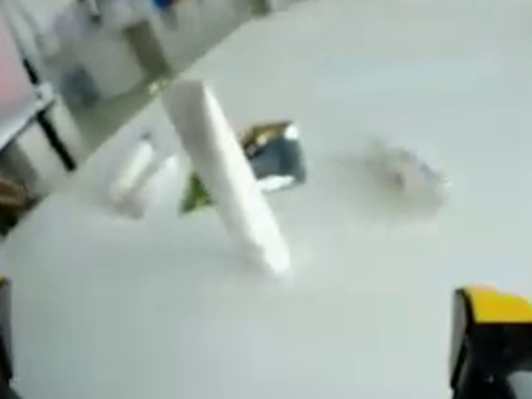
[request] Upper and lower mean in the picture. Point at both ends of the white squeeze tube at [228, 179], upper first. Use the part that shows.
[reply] [176, 82] and [283, 274]
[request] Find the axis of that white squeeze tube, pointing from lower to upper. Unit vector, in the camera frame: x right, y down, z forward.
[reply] [-0.37, -0.73, -0.58]
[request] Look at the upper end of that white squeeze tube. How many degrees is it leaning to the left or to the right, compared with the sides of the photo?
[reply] Left by 29°.
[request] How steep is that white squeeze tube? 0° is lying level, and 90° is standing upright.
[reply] 87°.
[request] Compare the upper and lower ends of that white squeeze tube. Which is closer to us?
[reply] Upper.
